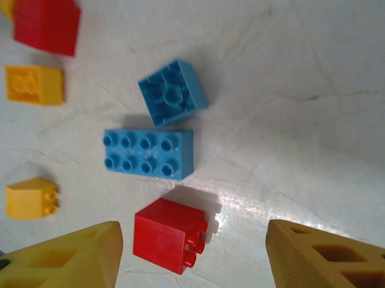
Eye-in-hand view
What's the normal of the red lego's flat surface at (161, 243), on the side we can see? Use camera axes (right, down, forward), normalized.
x=-0.39, y=0.14, z=-0.91
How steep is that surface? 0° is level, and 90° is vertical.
1°
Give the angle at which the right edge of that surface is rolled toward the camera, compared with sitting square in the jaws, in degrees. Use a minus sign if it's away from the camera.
23
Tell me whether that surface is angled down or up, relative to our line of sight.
down
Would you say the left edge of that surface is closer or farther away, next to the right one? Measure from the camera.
farther away
